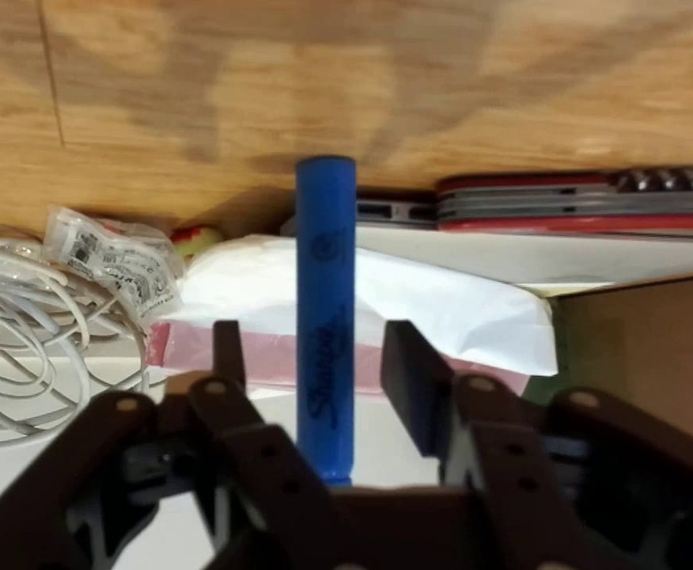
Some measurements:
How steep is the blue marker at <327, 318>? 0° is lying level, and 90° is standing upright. 86°
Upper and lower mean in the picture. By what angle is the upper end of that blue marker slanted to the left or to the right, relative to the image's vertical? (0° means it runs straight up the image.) 1° left
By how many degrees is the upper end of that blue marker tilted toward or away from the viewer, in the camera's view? 1° away
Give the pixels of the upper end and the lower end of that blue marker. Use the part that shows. <325, 156> and <329, 485>
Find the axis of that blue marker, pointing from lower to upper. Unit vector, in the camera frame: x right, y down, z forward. [-0.02, -1.00, 0.07]
